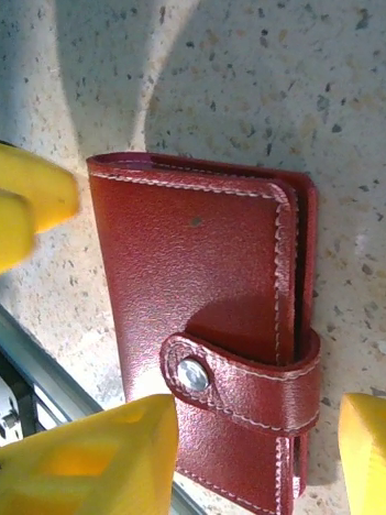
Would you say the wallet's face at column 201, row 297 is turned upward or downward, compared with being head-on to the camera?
Down

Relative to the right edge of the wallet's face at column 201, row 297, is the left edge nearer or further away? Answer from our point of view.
Further away

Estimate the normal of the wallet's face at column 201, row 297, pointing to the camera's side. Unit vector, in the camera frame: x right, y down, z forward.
(-0.62, 0.34, -0.71)

